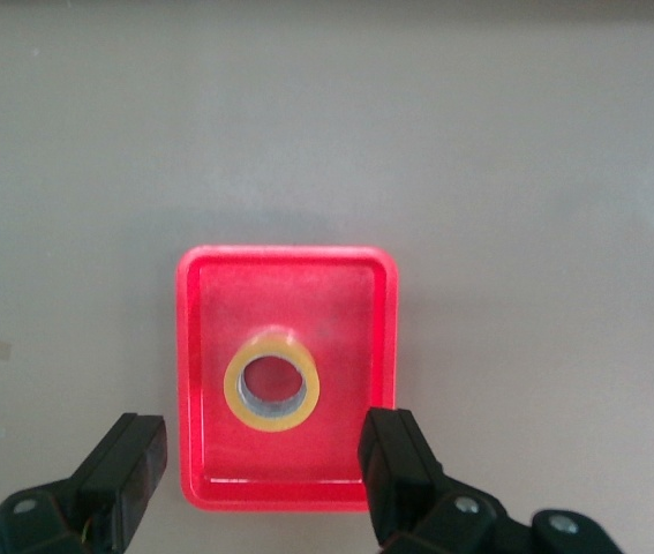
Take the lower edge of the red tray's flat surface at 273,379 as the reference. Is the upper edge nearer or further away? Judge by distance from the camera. nearer
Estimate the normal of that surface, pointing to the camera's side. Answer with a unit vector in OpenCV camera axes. (0.07, 0.08, -0.99)
